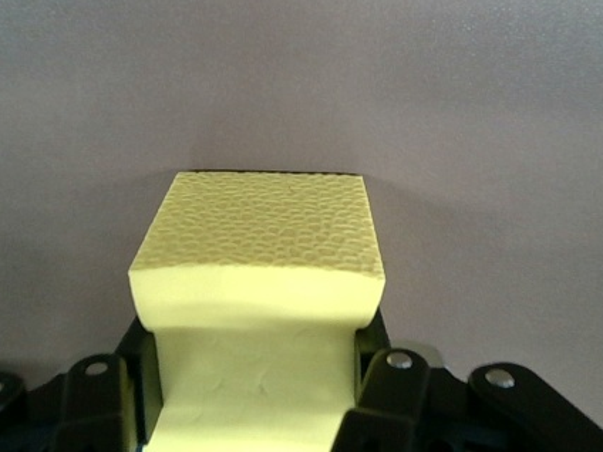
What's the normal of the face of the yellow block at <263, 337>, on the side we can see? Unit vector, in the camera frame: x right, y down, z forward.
x=0.02, y=0.35, z=-0.94
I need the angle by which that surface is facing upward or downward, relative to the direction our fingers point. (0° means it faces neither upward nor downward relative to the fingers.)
down by 2 degrees
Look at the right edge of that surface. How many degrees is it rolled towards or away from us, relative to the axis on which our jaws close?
0 degrees
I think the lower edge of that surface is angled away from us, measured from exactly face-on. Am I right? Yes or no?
yes
